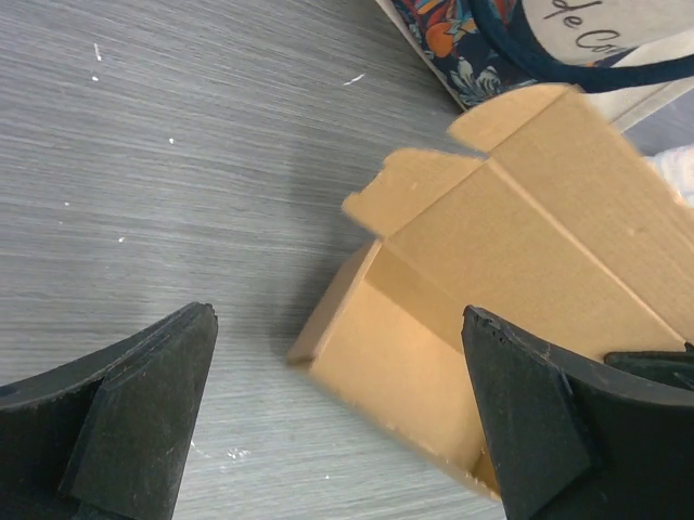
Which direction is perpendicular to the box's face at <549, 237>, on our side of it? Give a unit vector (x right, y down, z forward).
x=-0.29, y=0.66, z=-0.69
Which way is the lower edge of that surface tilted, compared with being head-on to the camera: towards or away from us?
Away from us.
